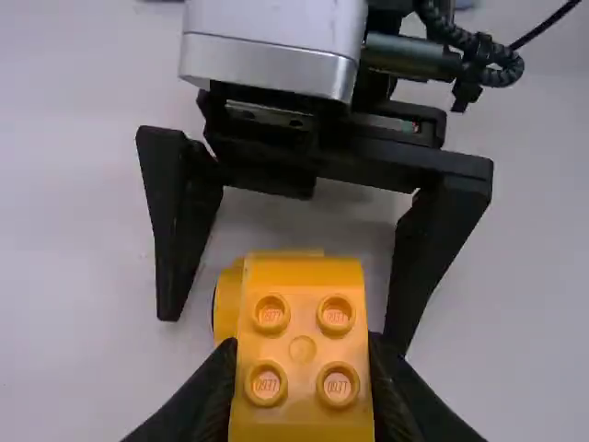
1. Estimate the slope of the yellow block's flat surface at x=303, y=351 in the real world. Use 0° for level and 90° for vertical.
7 degrees
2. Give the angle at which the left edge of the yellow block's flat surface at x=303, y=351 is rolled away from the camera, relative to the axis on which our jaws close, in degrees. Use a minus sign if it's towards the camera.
1
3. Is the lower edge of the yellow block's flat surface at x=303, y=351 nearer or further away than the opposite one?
Nearer
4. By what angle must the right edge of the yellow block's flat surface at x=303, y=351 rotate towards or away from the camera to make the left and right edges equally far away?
Turn it 1 degree away from the camera
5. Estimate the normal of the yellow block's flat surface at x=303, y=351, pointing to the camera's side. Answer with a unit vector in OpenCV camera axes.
[-0.04, -0.50, -0.87]
